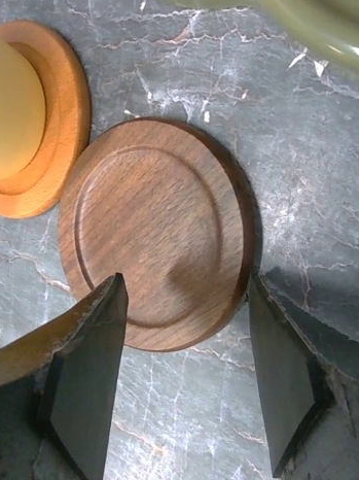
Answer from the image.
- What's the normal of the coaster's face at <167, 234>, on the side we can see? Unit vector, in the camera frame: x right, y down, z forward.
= x=-0.51, y=0.05, z=-0.86
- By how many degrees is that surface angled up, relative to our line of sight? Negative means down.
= -3
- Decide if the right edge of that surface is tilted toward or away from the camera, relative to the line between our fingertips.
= toward the camera
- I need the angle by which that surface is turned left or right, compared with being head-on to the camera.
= left by 33 degrees
